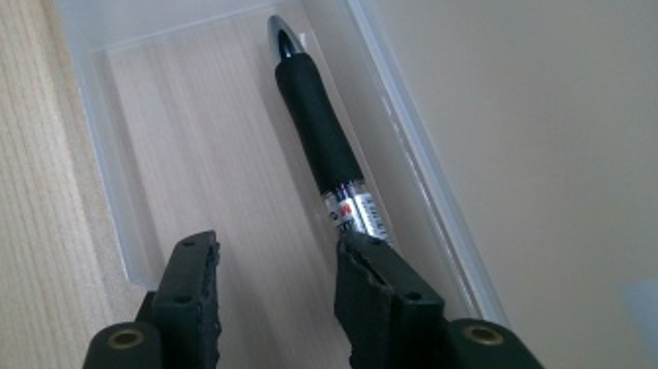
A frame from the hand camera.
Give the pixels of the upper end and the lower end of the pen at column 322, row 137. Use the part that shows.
column 272, row 16 and column 367, row 249
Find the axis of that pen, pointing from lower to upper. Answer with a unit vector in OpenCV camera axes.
[-0.36, -0.90, 0.25]
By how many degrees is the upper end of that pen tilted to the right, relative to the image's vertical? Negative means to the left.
-22
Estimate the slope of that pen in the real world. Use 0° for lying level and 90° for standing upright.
1 degree
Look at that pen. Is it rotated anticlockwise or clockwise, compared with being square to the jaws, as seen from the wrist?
anticlockwise
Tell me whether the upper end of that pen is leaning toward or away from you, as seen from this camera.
away
